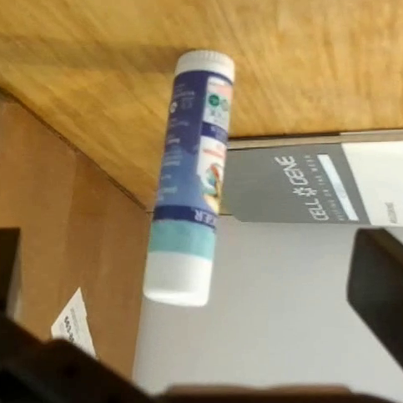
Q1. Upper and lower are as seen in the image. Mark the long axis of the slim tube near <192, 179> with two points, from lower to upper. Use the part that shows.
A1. <178, 306> and <206, 50>

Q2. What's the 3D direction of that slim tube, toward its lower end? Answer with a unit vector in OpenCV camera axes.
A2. x=-0.10, y=0.96, z=-0.26

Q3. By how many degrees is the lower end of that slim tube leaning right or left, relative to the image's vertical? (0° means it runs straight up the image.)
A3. left by 6°

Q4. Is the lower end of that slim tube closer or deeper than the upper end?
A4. closer

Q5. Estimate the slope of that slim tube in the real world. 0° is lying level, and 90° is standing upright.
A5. 87°

